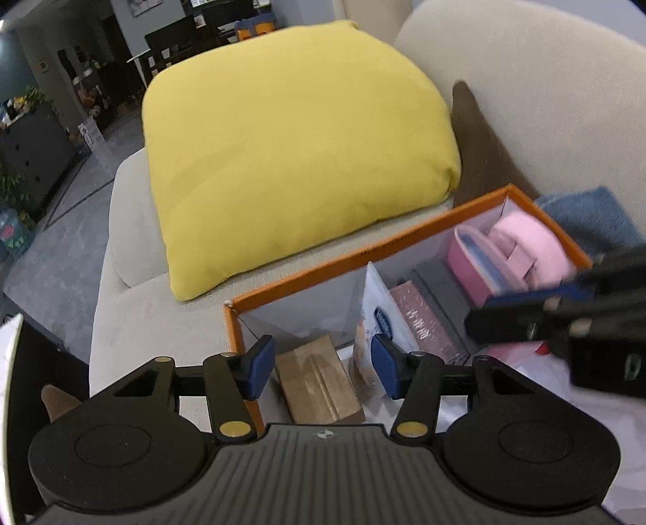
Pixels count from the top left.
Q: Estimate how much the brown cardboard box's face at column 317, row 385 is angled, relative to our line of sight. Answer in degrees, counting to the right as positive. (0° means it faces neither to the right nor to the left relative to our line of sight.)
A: -8
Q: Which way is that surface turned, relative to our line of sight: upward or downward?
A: up
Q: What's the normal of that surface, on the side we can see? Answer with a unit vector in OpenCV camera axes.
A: (-0.12, -0.68, -0.73)
